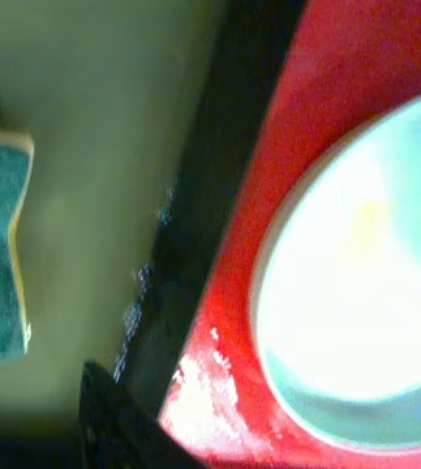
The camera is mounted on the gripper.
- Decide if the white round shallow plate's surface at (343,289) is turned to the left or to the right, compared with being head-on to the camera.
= To the right.
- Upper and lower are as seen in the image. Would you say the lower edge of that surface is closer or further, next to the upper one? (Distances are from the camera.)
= Further.
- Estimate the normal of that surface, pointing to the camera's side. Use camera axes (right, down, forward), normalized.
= [0.51, 0.28, -0.82]
